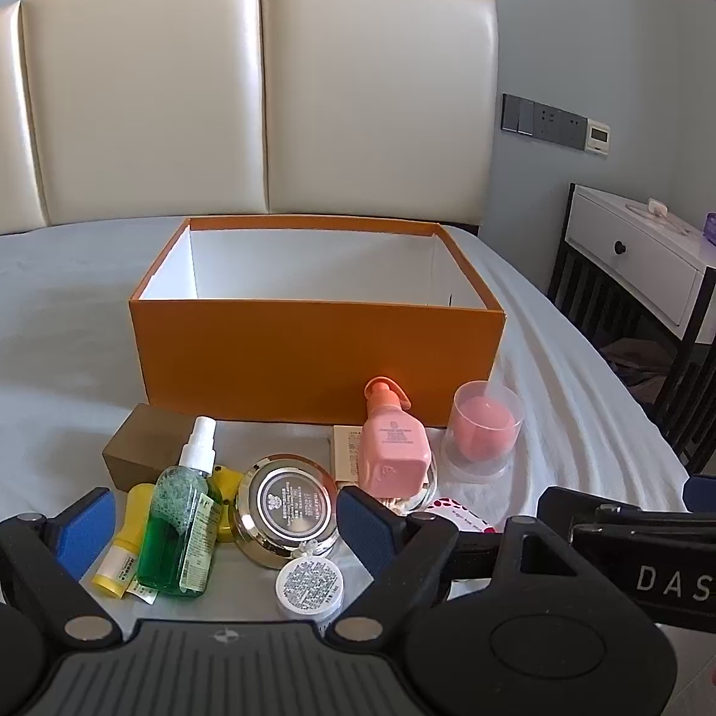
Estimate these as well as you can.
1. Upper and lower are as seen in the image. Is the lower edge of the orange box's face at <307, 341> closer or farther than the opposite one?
farther
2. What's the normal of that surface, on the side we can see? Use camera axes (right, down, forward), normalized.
[0.08, 0.55, -0.83]
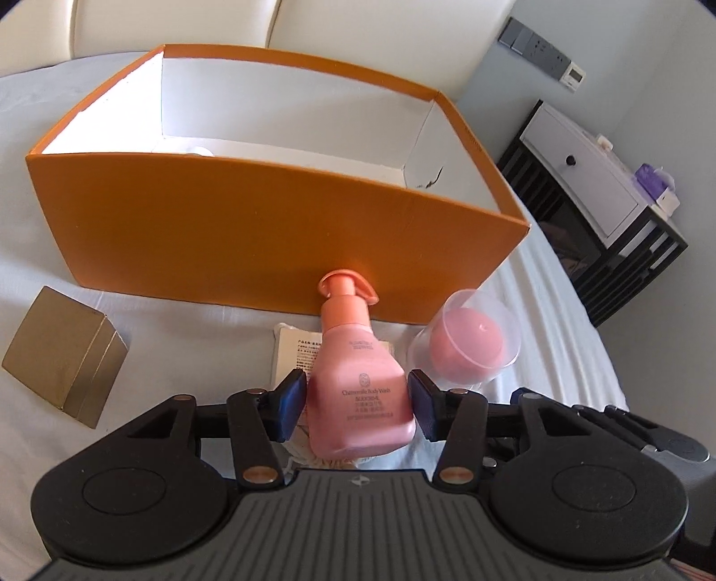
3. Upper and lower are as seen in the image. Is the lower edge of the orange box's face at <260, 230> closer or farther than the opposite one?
farther
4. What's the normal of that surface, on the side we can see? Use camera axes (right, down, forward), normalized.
[0.08, 0.80, -0.60]
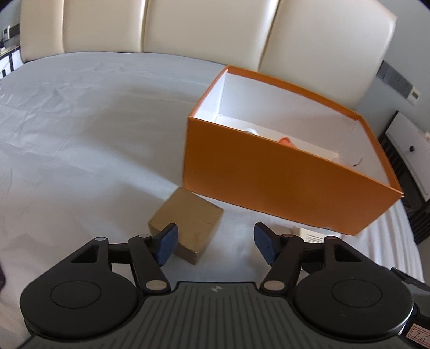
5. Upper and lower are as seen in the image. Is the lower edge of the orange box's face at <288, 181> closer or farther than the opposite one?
farther
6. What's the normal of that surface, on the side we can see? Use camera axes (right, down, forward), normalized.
[-0.24, 0.68, -0.69]
